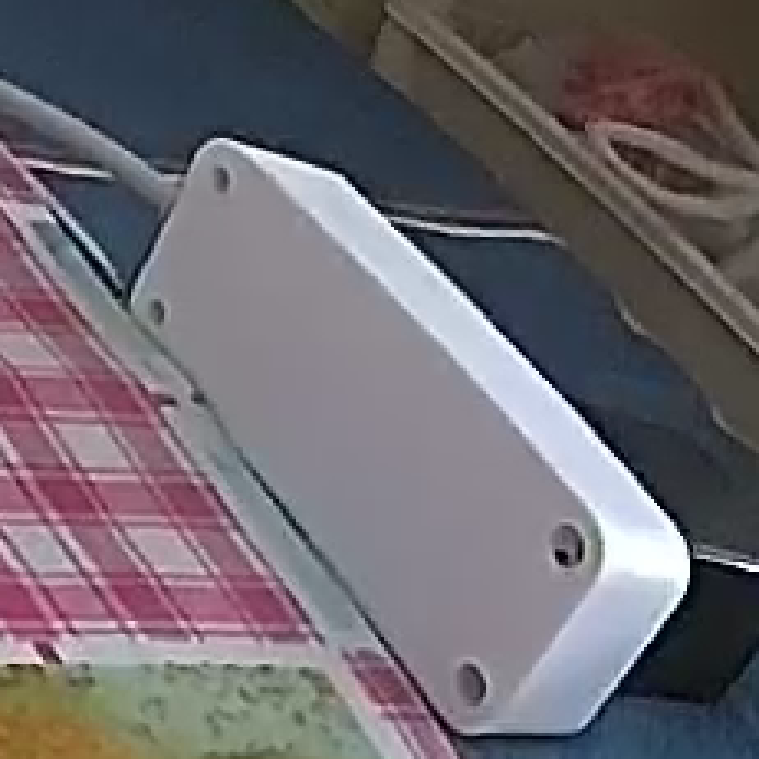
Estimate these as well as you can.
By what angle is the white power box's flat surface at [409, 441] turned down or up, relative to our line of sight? Up by 7 degrees
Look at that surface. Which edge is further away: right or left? Left
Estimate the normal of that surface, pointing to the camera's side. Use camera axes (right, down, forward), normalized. x=-0.63, y=-0.11, z=-0.77
